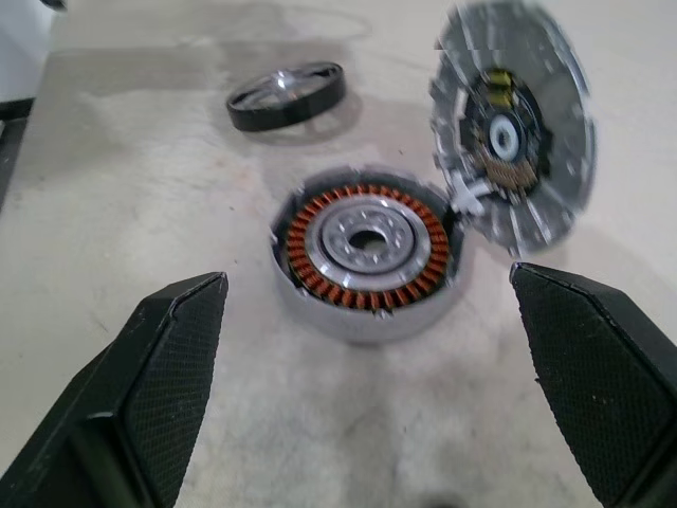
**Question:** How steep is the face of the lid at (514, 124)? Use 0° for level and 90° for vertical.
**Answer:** 85 deg

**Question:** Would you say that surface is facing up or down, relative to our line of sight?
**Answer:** Down

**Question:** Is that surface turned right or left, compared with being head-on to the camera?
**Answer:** Left

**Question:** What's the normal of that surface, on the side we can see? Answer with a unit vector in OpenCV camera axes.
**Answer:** (-0.81, 0.42, -0.41)

